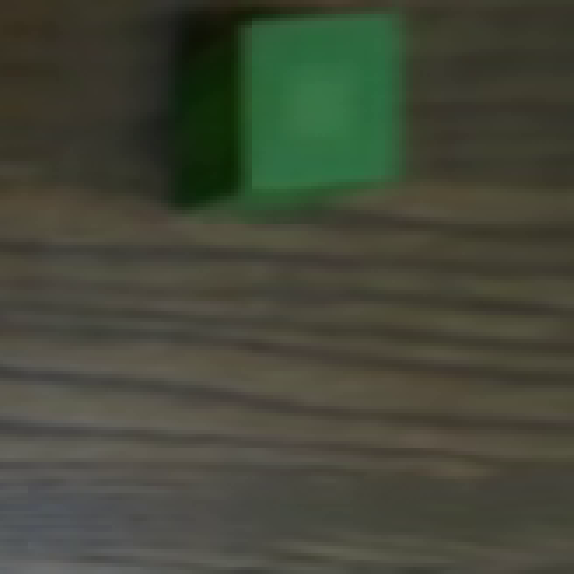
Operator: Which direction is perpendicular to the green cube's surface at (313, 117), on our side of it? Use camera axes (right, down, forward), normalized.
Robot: [0.50, -0.11, -0.86]
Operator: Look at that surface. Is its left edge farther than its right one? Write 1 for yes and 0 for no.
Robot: 0
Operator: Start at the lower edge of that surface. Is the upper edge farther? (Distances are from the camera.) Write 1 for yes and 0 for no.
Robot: 1
